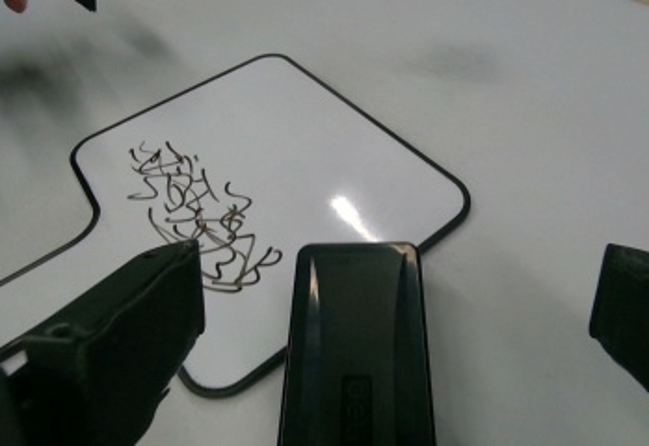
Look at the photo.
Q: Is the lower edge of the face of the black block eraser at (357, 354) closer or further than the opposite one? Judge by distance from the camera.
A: Closer.
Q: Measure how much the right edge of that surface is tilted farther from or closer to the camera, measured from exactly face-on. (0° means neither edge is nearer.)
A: Closer to the camera by 4°.
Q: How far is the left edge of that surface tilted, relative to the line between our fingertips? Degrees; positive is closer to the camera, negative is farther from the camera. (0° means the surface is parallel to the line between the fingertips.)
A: -5
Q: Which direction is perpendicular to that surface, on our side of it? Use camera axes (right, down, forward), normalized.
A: (-0.14, -0.57, -0.81)
